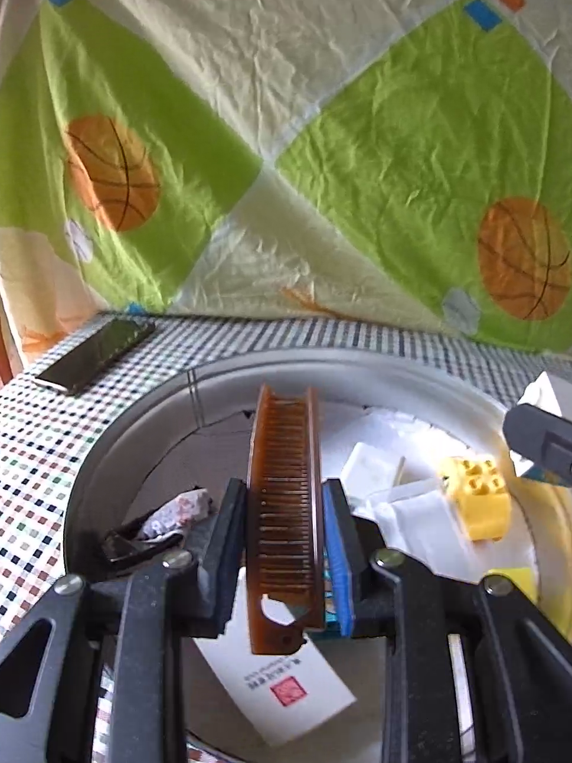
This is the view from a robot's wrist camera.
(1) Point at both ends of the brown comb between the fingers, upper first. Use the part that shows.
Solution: (x=285, y=385) and (x=284, y=655)
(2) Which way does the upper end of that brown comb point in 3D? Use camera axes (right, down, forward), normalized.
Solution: [0.00, -0.74, 0.67]
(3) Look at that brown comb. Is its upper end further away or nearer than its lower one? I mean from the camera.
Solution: further away
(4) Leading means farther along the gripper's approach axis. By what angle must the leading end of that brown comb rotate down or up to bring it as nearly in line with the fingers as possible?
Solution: turn it 36 deg down
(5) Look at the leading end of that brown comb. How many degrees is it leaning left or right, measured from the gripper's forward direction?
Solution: 1 deg right
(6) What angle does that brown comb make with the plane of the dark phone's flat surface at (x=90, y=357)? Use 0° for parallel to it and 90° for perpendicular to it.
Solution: 14 deg
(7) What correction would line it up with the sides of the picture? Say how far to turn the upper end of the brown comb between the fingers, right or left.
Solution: 0 deg
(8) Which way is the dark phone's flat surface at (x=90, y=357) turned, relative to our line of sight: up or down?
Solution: up
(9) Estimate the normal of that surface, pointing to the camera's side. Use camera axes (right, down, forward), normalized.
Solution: [0.03, -0.83, -0.56]
